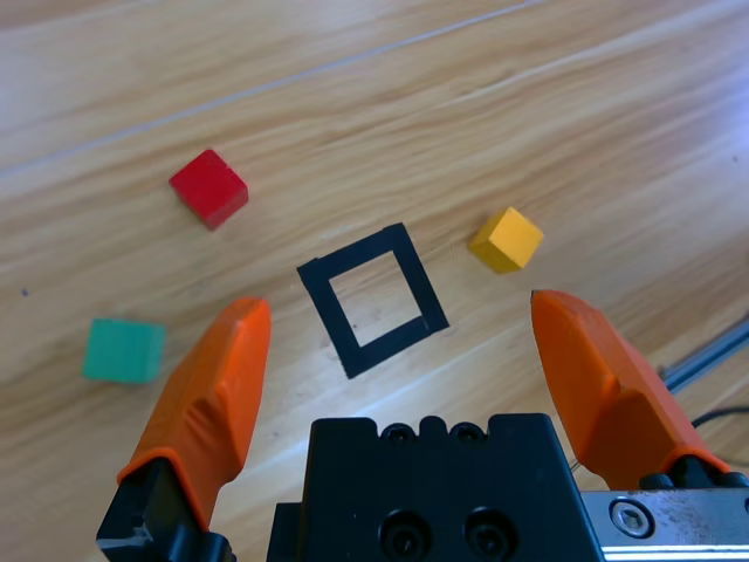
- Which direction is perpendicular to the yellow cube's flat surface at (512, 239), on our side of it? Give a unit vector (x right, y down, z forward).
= (0.23, -0.09, -0.97)
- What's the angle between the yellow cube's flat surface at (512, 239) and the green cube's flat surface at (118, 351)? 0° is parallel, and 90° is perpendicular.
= 2 deg
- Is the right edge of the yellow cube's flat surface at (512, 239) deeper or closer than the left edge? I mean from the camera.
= deeper
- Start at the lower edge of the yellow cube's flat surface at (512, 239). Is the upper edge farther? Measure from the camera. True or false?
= true
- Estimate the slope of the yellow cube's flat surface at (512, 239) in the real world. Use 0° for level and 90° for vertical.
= 2 deg
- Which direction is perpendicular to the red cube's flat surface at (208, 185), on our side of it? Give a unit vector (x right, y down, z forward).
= (0.19, -0.04, -0.98)
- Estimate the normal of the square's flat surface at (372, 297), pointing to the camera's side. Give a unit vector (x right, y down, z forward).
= (0.24, -0.11, -0.97)
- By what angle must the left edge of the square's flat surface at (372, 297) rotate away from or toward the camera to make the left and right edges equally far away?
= turn it 13 deg away from the camera
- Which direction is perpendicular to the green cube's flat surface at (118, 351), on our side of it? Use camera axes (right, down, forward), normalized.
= (0.24, -0.12, -0.96)
